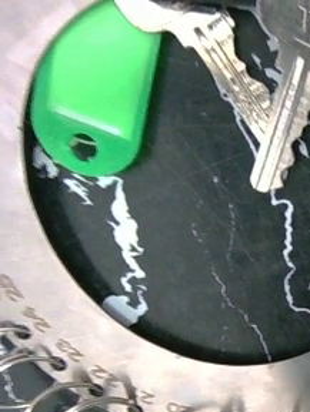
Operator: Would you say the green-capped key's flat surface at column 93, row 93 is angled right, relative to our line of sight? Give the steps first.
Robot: Normal (right, down, forward): (-0.41, 0.18, -0.89)
Result: no
